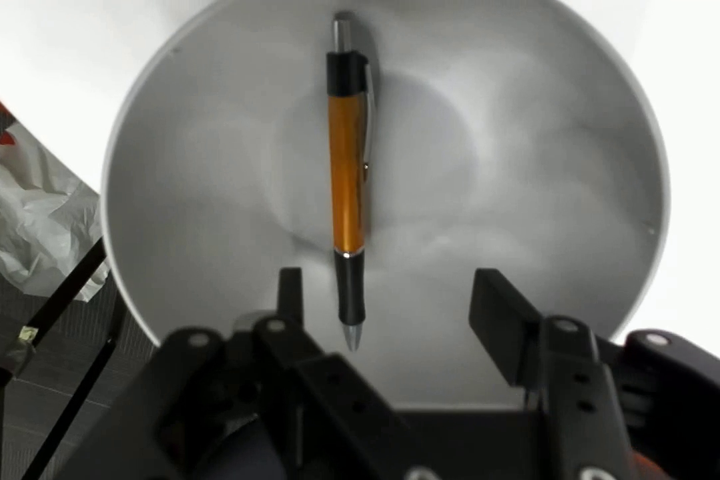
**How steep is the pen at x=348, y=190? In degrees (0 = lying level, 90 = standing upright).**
4 degrees

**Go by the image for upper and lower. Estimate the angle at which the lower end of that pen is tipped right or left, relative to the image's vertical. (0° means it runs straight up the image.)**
Right by 1 degree

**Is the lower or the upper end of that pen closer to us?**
The upper end

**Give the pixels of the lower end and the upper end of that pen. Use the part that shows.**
x=351, y=350 and x=346, y=18

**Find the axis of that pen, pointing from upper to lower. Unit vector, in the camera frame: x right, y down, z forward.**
x=0.00, y=0.89, z=0.46

